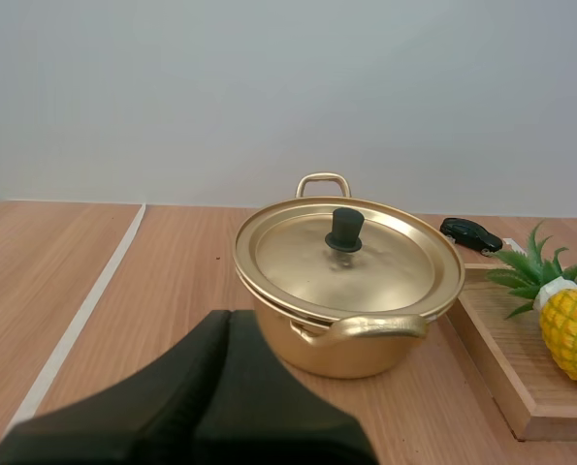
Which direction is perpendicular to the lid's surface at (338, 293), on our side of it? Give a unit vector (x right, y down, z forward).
x=0.05, y=-0.87, z=-0.49
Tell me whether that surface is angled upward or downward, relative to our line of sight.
up
